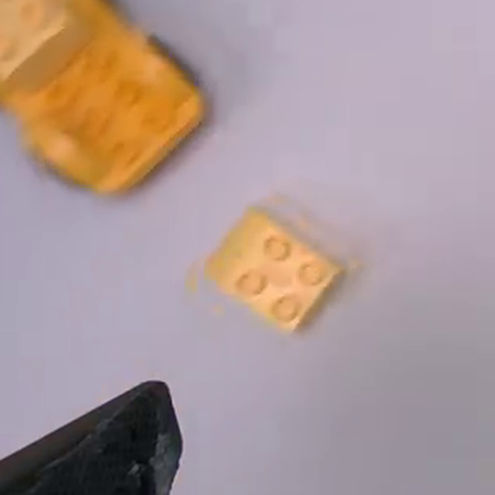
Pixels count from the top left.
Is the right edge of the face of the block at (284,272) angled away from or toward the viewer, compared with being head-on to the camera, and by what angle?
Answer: 6° toward
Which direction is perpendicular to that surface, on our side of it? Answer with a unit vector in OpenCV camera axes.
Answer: [-0.16, -0.12, -0.98]
